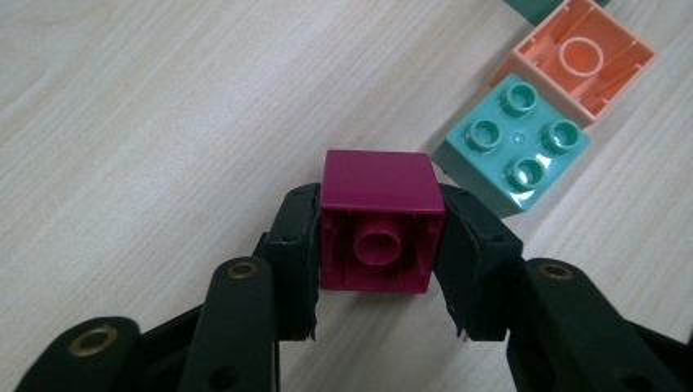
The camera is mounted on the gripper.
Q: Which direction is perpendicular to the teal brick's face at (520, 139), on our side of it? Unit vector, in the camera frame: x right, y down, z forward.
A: [0.00, -0.17, -0.99]
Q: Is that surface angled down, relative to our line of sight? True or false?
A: false
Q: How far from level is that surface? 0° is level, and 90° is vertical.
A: 2°
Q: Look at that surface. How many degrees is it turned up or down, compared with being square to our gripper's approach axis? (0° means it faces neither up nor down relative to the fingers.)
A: up by 27°
